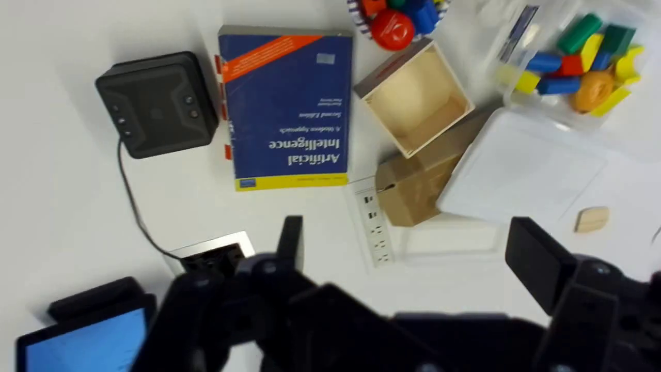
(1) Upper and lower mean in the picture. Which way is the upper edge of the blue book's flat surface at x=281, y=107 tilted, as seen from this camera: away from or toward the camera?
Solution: toward
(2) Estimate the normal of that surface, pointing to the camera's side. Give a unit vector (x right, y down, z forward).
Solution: (0.17, 0.48, -0.86)
